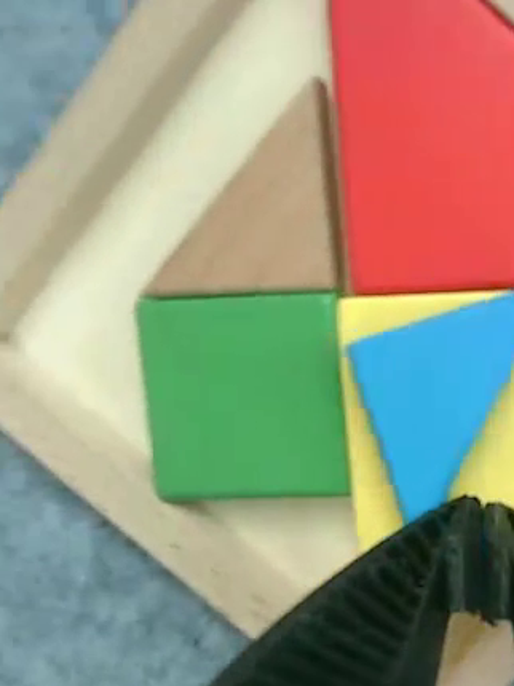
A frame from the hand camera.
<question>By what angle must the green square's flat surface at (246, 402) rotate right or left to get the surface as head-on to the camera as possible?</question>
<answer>Turn it right by 26 degrees.</answer>
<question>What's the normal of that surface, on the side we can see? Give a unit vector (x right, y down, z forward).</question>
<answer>(-0.42, 0.07, -0.90)</answer>
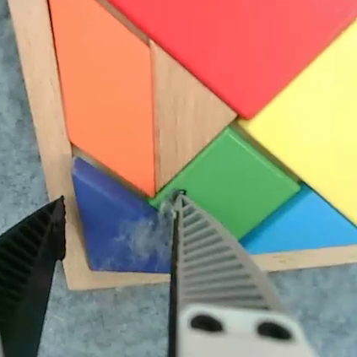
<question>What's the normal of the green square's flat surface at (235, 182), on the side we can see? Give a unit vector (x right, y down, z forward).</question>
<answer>(0.18, 0.53, -0.83)</answer>
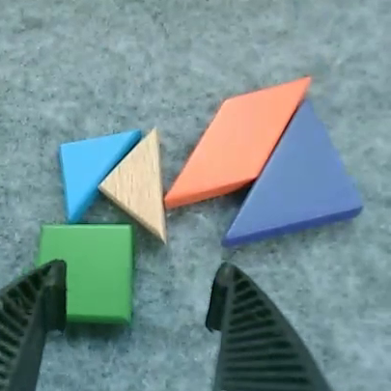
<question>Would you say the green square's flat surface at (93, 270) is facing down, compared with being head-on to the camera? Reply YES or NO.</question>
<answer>NO</answer>
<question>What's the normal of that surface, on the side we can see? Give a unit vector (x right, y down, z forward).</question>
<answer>(0.03, -0.41, -0.91)</answer>
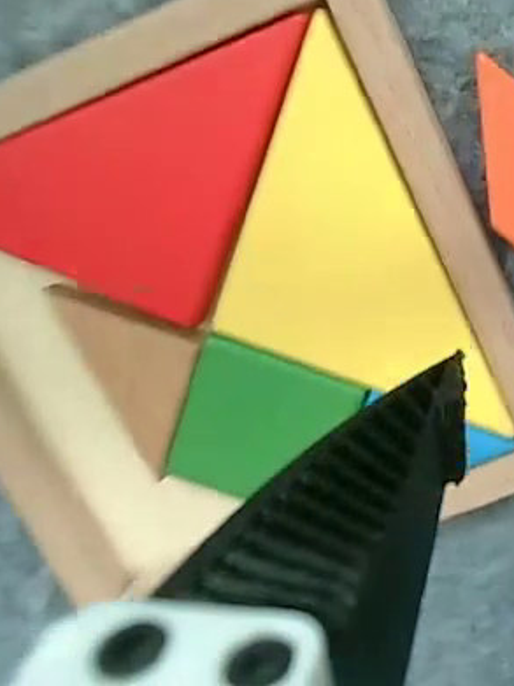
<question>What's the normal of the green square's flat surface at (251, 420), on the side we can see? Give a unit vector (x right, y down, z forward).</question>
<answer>(-0.28, 0.33, -0.90)</answer>
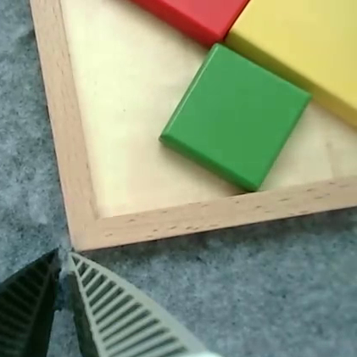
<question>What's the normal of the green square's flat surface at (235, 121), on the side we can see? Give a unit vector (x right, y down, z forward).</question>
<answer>(0.17, -0.13, -0.98)</answer>
